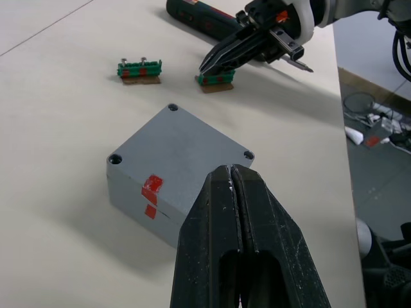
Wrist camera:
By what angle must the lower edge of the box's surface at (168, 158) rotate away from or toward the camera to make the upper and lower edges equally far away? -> Turn it away from the camera by 36°
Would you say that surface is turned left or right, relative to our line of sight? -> Right
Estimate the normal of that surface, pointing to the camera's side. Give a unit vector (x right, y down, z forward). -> x=0.28, y=-0.59, z=-0.75
